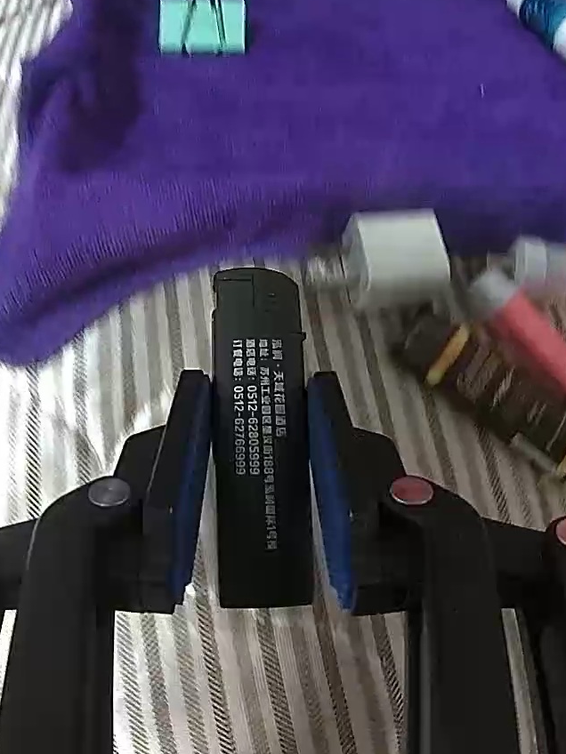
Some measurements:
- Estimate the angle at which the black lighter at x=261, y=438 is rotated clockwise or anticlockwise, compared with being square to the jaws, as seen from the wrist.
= anticlockwise by 4 degrees
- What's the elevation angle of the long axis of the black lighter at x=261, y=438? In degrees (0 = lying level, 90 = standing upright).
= 4 degrees
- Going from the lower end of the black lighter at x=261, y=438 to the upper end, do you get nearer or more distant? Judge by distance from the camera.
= more distant
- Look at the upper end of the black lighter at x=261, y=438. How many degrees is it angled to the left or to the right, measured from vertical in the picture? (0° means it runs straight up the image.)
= left by 3 degrees
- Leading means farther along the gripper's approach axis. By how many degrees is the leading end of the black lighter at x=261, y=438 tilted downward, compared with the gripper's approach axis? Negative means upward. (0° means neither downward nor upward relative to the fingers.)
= -45
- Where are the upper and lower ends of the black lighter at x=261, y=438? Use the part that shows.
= x=251, y=266 and x=272, y=608
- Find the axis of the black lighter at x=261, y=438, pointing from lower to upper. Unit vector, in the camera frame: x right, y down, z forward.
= (-0.07, -0.96, 0.27)
